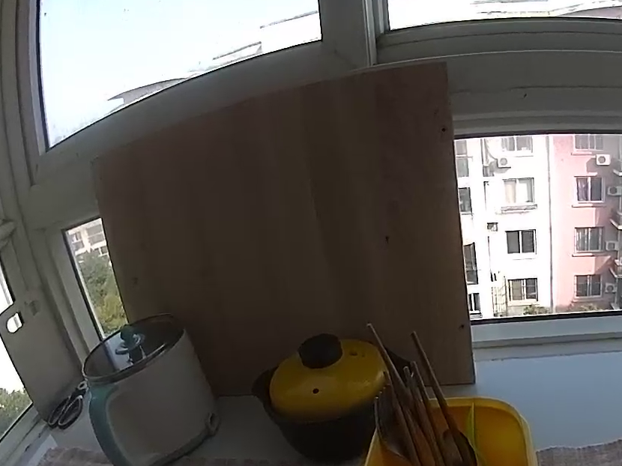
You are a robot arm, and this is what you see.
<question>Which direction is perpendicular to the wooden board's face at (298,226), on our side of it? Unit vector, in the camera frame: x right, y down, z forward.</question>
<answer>(-0.34, 0.21, -0.92)</answer>
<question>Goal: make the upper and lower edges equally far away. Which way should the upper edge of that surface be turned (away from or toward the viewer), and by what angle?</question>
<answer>turn it 12 deg away from the viewer</answer>
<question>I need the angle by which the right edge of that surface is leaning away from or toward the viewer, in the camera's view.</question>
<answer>22 deg toward</answer>
